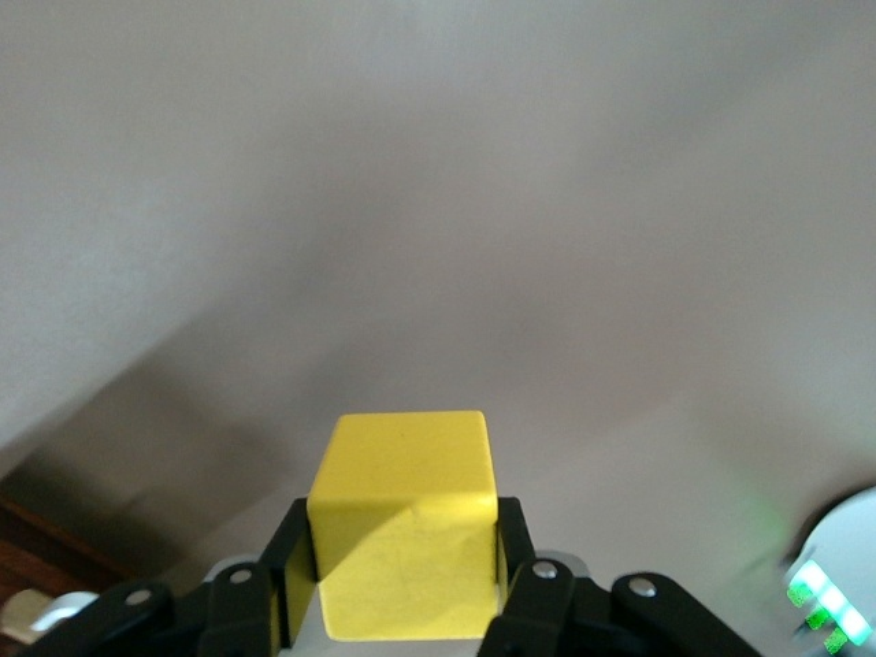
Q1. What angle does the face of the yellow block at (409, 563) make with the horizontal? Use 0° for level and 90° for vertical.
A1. 13°

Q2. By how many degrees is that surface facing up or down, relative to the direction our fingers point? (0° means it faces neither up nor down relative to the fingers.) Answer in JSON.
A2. {"direction": "down", "degrees": 10}

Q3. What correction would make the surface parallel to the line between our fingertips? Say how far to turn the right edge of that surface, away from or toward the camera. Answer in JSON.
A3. {"turn": "away", "degrees": 2}

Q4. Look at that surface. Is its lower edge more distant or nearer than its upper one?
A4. more distant

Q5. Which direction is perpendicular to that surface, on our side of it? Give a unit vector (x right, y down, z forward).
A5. (-0.03, 0.28, -0.96)

